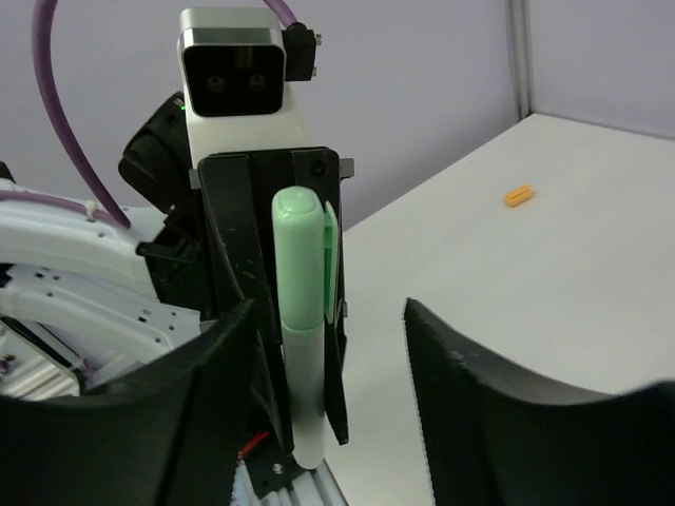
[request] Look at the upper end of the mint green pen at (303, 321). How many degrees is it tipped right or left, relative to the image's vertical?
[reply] 2° left
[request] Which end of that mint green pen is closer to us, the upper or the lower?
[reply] Upper
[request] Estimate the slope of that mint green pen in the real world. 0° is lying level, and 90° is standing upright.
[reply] 67°
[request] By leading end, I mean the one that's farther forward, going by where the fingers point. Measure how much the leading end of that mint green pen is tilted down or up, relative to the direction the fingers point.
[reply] 68° up
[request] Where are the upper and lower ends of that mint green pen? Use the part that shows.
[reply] (299, 186) and (308, 469)
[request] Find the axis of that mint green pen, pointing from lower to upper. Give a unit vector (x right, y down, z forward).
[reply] (0.01, -0.89, -0.46)
